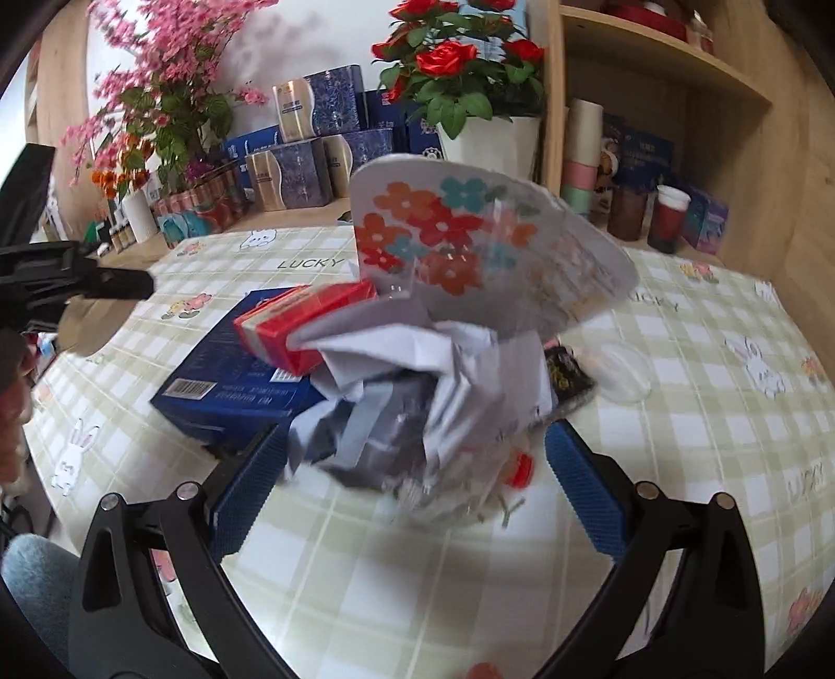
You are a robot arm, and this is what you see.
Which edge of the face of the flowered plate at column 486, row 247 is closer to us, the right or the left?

Right

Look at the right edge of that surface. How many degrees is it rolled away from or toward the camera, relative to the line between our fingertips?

Toward by 16°

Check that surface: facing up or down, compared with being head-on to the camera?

Down

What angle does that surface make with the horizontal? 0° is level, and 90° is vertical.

76°

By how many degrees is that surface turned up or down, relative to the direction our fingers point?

Down by 42°

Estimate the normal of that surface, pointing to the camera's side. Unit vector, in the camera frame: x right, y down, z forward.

[-0.29, 0.81, -0.52]

